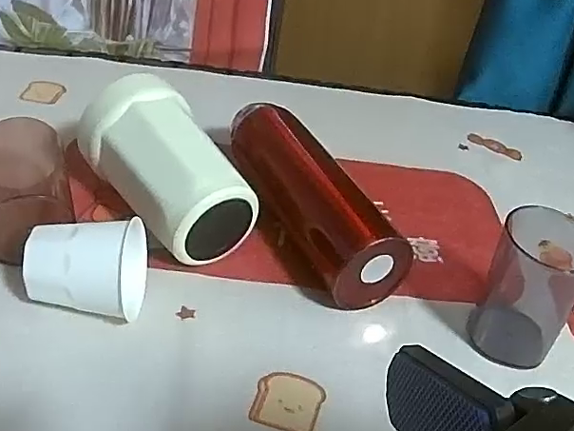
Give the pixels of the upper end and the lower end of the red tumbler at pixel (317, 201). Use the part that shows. (242, 110) and (390, 294)
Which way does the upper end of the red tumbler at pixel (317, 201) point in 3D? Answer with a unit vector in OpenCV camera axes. [-0.45, -0.61, 0.65]
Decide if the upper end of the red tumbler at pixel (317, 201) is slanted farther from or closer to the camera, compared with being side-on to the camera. Farther
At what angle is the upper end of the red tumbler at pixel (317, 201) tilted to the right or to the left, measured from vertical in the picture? 39° left
